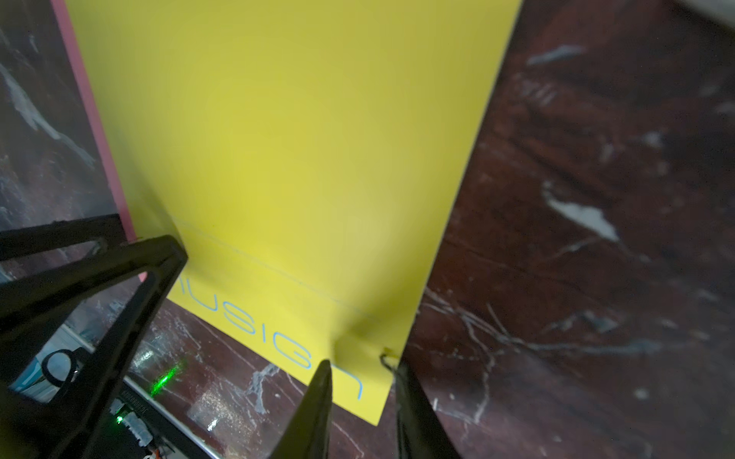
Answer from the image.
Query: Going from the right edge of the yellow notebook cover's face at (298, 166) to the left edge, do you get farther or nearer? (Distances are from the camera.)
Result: farther
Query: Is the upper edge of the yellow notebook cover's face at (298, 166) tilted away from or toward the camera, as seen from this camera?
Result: toward the camera
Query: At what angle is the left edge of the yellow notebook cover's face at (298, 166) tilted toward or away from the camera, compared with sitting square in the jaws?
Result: 21 degrees away from the camera
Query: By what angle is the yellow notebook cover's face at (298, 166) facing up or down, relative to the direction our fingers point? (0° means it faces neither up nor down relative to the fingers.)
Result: 1 degree down
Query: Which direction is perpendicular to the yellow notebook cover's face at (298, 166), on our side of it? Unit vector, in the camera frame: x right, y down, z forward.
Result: x=-0.34, y=0.44, z=-0.83
